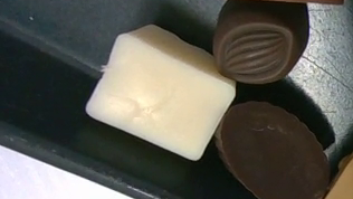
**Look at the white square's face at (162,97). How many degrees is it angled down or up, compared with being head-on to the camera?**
26 degrees down.

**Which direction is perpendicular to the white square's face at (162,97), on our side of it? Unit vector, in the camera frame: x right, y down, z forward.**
[-0.26, 0.42, -0.87]

